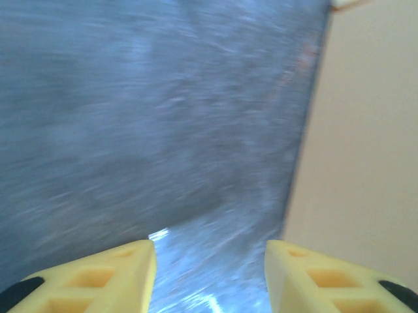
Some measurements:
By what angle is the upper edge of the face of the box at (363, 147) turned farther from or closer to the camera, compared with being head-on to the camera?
6 deg farther
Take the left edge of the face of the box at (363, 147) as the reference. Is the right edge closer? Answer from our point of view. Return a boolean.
True
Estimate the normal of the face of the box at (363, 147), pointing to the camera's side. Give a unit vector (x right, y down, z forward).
[-0.84, -0.08, -0.53]
